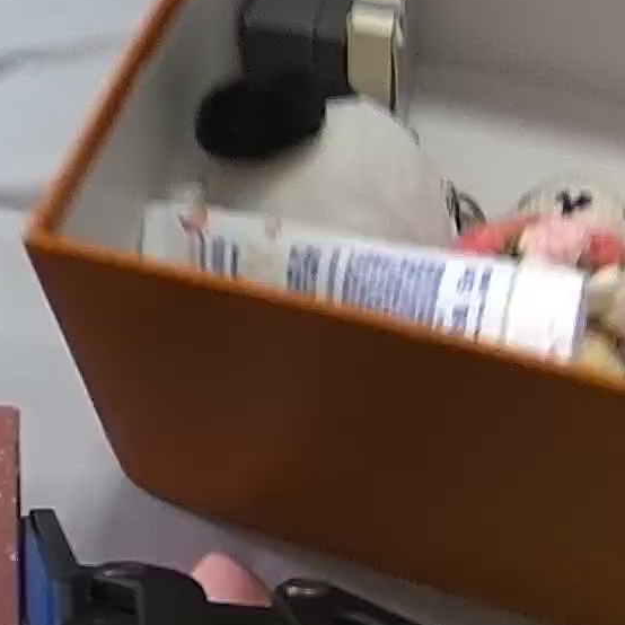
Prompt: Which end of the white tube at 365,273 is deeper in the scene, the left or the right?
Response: left

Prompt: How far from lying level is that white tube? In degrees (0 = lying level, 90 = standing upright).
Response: 16°

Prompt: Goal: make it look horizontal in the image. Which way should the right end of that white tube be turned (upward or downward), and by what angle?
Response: turn it up by 13°

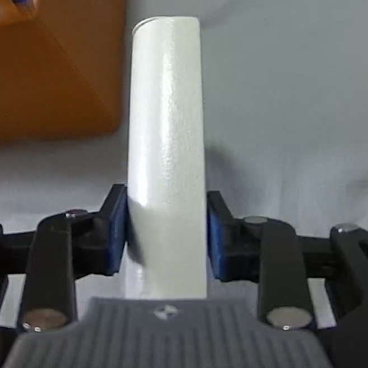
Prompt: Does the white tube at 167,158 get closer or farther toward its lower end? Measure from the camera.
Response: closer

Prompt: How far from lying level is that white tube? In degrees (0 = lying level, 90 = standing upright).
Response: 5°

